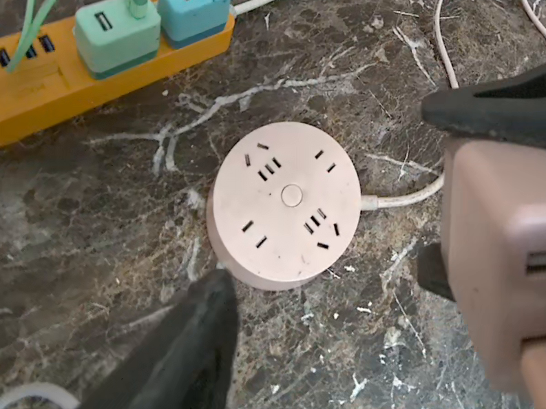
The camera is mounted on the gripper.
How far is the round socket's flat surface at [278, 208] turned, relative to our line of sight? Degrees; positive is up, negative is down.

16

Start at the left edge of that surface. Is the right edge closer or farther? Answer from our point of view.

Farther.

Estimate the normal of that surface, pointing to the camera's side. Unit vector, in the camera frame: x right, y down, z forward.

[0.22, -0.27, -0.94]

